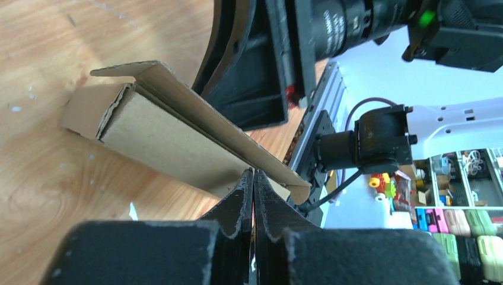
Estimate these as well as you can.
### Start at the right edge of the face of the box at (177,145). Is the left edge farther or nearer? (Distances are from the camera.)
nearer

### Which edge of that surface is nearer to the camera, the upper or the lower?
upper

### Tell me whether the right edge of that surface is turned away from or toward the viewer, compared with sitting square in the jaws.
away

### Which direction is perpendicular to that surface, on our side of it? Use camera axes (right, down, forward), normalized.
x=0.55, y=0.35, z=-0.76

